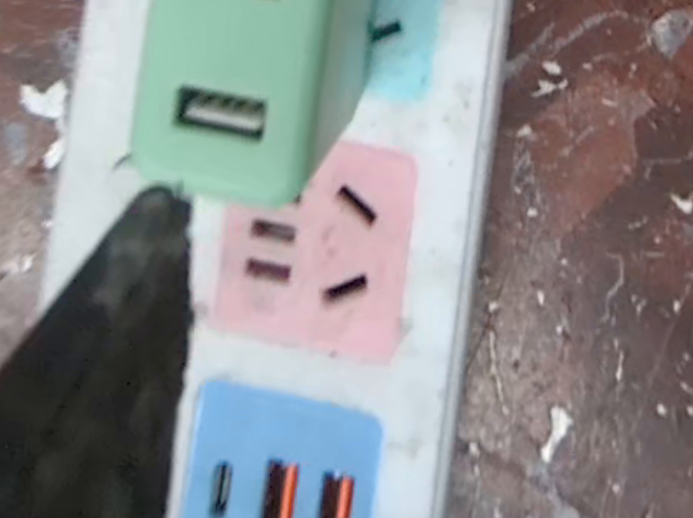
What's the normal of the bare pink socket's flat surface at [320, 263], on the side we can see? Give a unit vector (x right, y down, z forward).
(-0.18, 0.39, -0.90)
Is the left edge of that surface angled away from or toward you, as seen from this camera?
away
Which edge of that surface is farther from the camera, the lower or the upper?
lower
